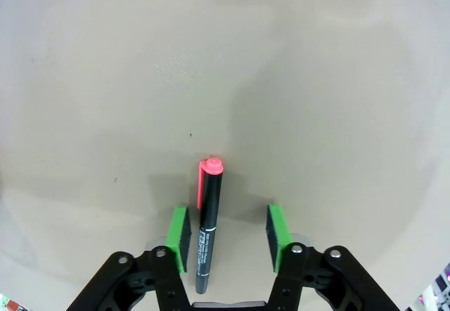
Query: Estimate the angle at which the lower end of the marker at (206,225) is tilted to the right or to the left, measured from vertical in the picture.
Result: 4° to the left
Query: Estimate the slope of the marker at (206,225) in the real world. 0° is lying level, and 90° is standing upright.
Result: 1°
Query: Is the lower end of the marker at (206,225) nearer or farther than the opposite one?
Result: Farther
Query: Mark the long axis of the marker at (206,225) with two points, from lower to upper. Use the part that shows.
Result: (201,293) and (212,157)
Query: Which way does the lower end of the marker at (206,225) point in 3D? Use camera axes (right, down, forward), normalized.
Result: x=-0.10, y=0.88, z=0.46
